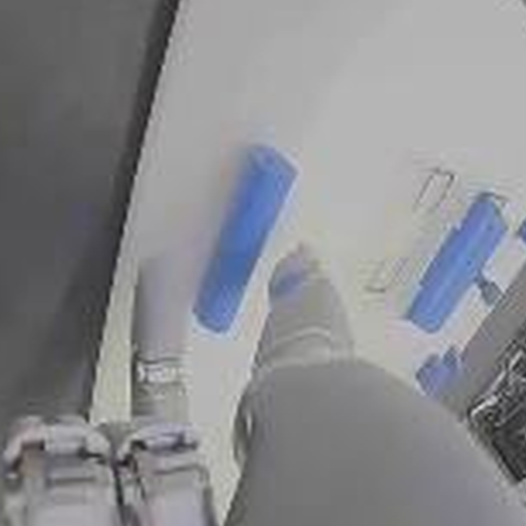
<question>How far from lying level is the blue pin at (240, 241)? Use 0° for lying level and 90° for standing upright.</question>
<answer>3°</answer>
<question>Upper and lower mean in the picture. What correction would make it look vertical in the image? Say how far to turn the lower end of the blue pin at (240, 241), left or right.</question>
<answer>turn it 22° right</answer>
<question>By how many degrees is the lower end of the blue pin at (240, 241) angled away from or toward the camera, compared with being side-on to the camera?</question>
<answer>32° away</answer>
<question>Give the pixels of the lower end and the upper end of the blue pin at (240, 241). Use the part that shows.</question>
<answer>(205, 328) and (276, 154)</answer>
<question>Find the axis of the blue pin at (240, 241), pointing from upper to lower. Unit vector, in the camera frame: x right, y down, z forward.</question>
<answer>[-0.41, 0.74, 0.53]</answer>
